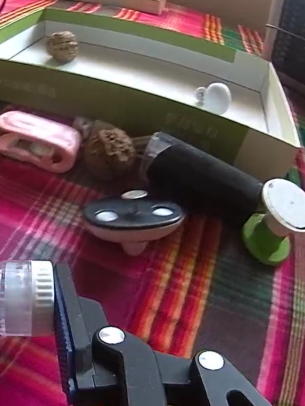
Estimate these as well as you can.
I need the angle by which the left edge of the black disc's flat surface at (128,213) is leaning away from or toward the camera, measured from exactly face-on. 4 degrees toward
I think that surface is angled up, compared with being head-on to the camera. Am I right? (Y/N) Y
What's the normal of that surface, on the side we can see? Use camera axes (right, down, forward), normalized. (0.05, -0.92, -0.38)
